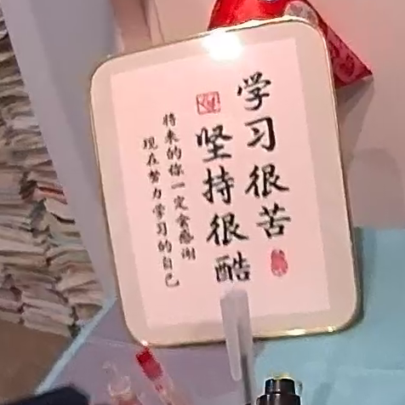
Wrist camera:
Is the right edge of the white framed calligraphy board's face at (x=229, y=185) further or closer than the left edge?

Closer

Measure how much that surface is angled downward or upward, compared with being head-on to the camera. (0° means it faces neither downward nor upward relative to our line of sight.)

1 deg downward

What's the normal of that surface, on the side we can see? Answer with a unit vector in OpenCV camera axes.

x=-0.27, y=0.05, z=-0.96

